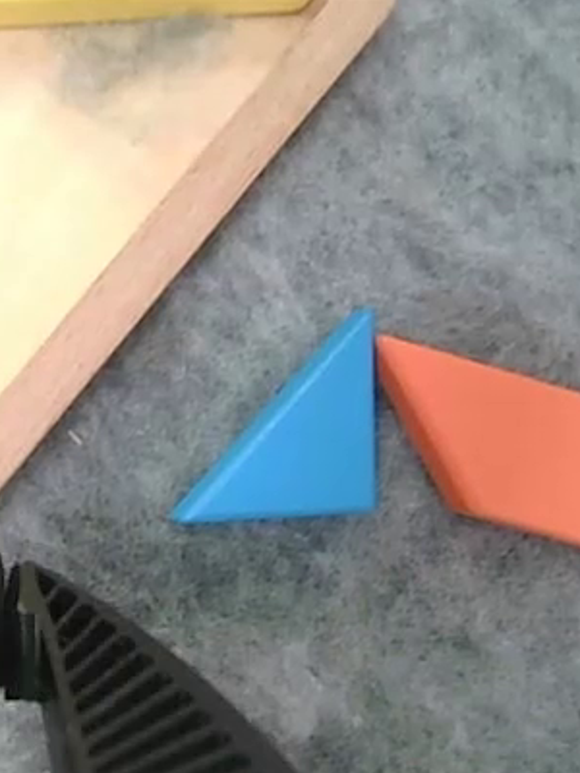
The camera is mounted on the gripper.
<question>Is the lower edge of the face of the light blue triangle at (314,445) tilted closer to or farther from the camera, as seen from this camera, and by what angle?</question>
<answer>Closer to the camera by 4 degrees.</answer>
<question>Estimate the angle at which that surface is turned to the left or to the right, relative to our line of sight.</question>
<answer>To the right by 20 degrees.</answer>
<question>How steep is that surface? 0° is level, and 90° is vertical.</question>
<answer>3 degrees.</answer>
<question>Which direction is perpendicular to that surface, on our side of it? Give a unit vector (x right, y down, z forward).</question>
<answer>(0.32, -0.12, -0.94)</answer>
